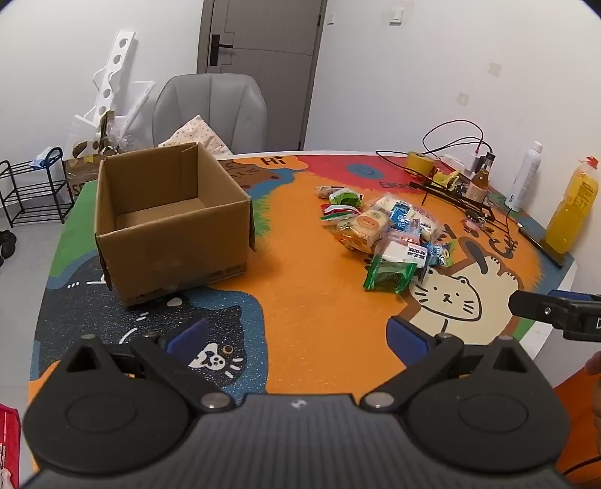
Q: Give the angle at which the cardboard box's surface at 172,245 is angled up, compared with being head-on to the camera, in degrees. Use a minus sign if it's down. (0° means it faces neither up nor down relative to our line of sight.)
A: -36
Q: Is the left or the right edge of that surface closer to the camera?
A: left
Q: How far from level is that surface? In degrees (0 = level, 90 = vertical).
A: 90 degrees
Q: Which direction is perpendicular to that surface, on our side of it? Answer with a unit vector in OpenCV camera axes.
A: x=0.52, y=0.57, z=-0.63
